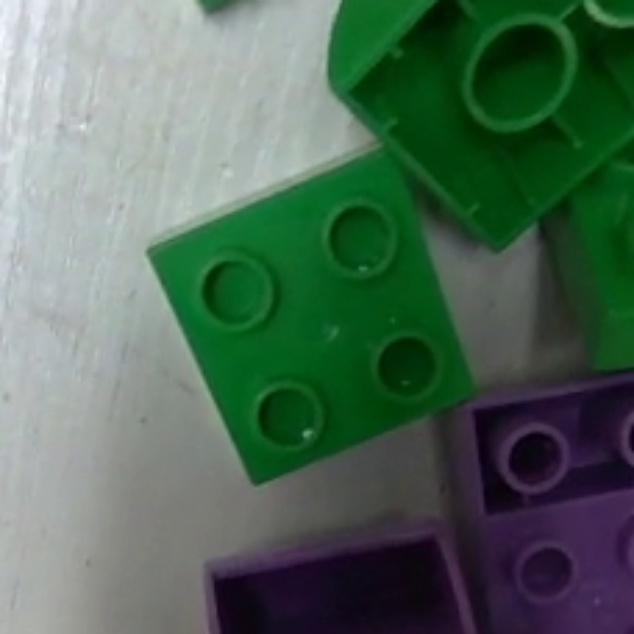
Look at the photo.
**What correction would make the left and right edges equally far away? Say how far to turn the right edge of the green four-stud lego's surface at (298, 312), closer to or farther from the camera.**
Turn it closer to the camera by 4 degrees.

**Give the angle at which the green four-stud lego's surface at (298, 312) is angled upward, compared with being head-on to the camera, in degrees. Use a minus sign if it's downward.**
-7

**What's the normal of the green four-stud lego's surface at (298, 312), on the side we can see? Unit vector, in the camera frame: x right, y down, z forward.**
[0.08, 0.13, -0.99]

